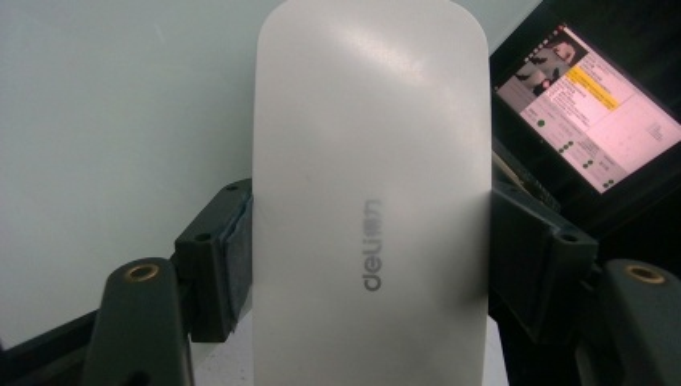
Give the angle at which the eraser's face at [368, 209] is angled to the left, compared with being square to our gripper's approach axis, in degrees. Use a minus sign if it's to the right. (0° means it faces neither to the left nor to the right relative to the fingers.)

0

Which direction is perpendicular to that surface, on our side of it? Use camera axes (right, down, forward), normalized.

[0.01, -0.03, -1.00]

